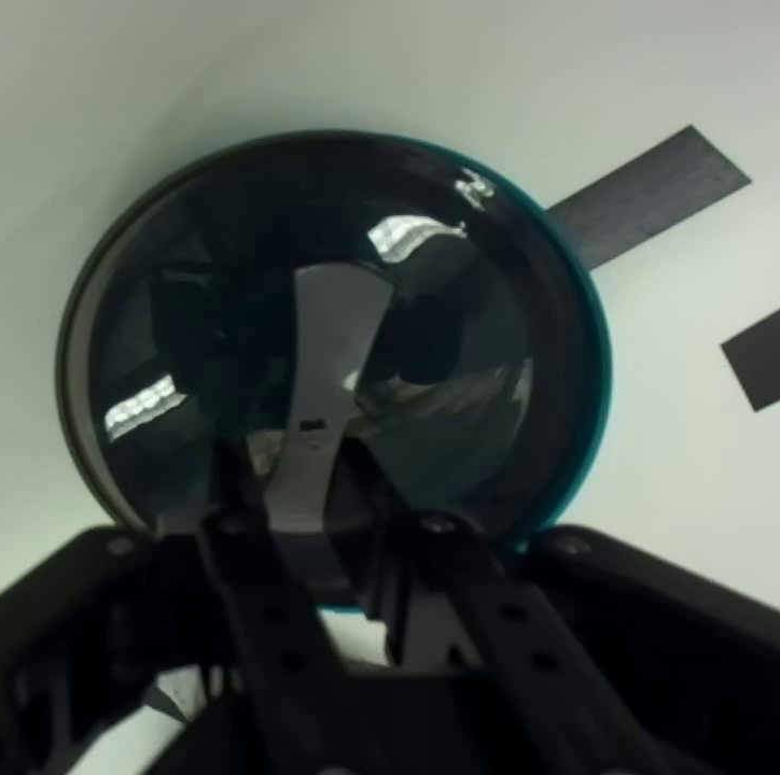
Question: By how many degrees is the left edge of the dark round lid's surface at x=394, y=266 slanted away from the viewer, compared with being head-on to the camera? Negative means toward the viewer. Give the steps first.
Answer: Normal (right, down, forward): [0.11, 0.23, -0.97]
Result: -7

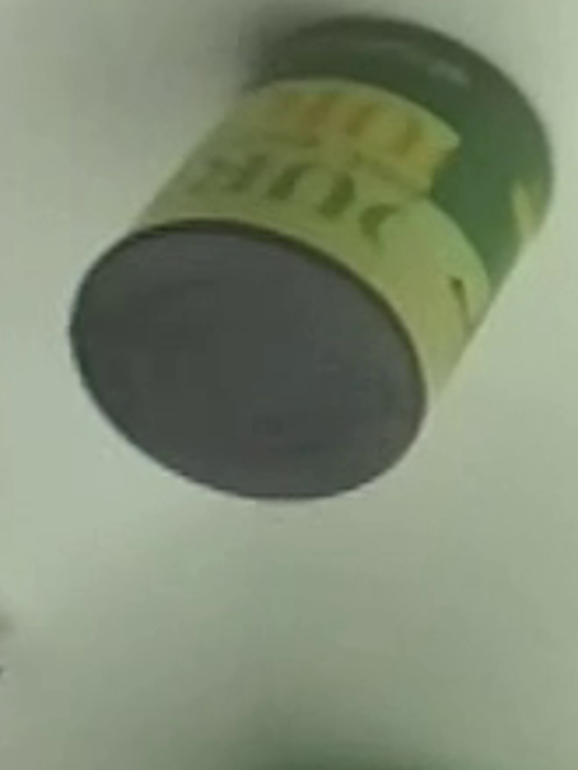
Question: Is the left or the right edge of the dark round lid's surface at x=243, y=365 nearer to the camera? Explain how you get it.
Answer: Normal (right, down, forward): [-0.30, 0.53, -0.79]
Result: Right.

